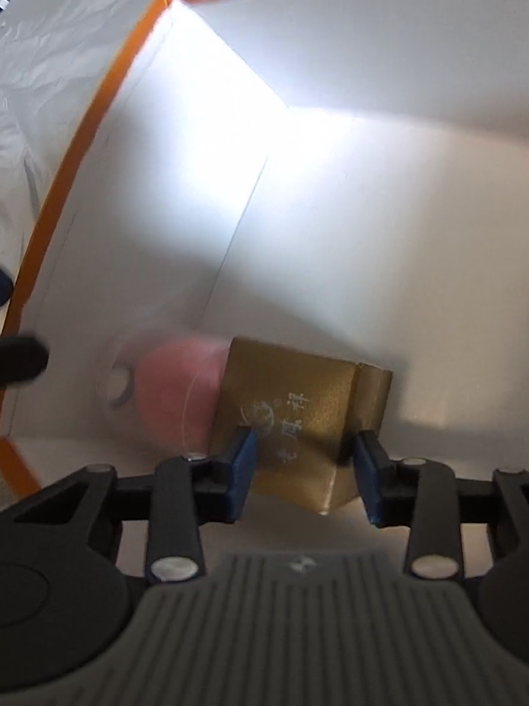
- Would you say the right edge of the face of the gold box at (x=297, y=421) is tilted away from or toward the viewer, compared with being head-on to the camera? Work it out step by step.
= Normal (right, down, forward): [-0.49, -0.13, -0.86]
Result: toward the viewer
